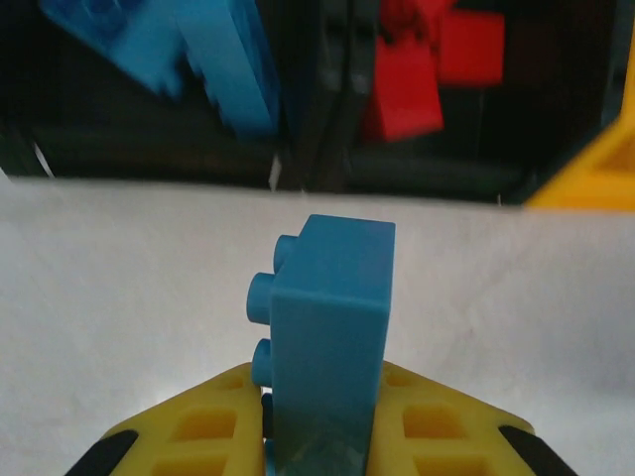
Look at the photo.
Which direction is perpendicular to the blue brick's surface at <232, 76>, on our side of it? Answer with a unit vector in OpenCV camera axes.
(0.06, 0.82, -0.57)
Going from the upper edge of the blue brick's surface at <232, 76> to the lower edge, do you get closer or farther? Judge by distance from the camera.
farther
